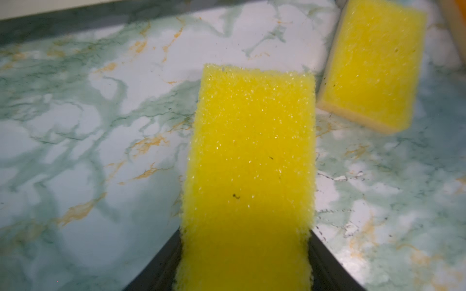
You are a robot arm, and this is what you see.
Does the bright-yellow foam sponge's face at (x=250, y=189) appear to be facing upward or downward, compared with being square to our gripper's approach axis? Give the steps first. Normal (right, down, forward): (-0.05, -0.16, -0.99)
Fingers: (0.04, -0.50, 0.86)
Result: Up.
